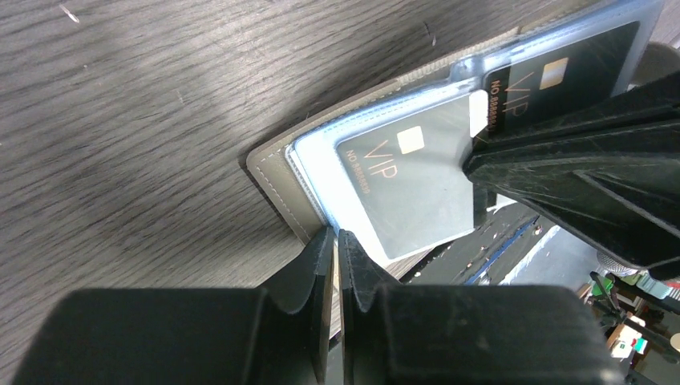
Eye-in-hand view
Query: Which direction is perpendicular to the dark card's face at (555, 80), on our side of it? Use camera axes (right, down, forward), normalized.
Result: x=0.20, y=0.67, z=-0.71
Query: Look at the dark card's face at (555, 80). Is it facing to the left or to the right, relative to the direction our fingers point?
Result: right
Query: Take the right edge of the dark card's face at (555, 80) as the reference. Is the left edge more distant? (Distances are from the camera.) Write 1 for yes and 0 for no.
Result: 0
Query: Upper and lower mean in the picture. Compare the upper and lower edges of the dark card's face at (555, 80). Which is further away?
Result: lower
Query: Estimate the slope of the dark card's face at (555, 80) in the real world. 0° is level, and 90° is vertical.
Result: 29 degrees
